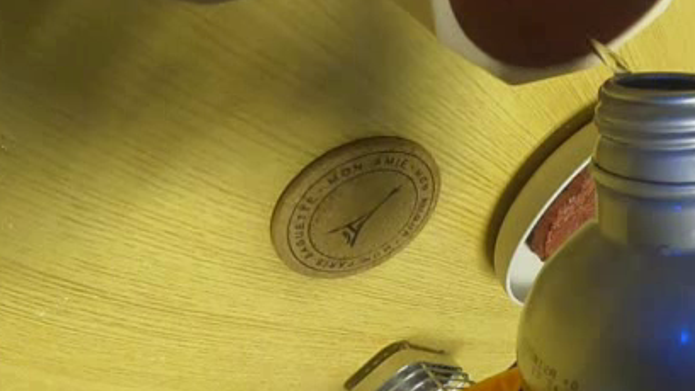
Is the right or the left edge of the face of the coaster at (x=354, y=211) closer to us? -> Left.
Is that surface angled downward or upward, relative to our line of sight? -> Down.
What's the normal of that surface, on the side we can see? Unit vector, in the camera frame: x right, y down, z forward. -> (0.45, 0.56, -0.69)
